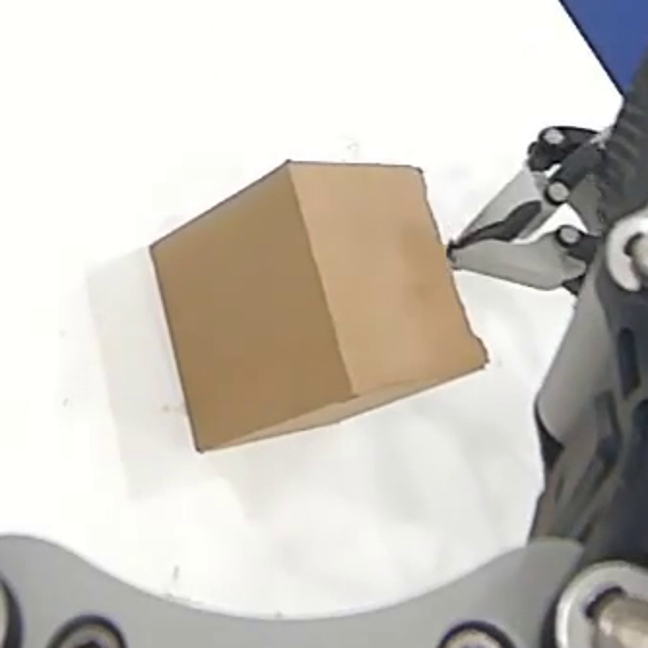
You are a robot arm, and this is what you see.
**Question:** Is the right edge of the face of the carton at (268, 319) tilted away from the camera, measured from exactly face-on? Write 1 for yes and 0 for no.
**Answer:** 0

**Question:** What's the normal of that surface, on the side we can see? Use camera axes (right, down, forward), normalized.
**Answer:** [-0.61, 0.11, -0.79]

